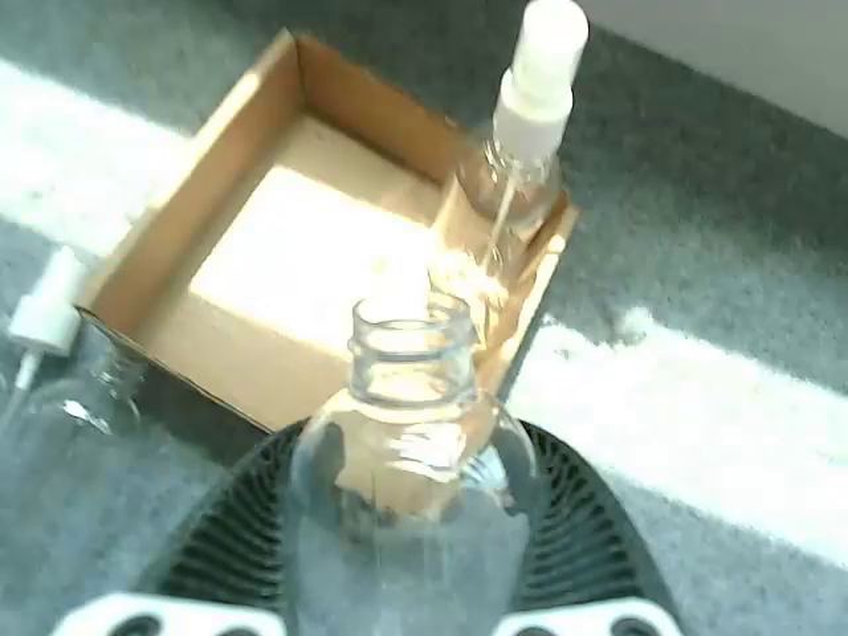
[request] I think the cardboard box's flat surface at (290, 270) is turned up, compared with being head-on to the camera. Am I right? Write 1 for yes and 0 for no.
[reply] 1
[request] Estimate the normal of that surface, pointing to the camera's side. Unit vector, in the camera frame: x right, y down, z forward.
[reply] [0.18, -0.27, -0.94]
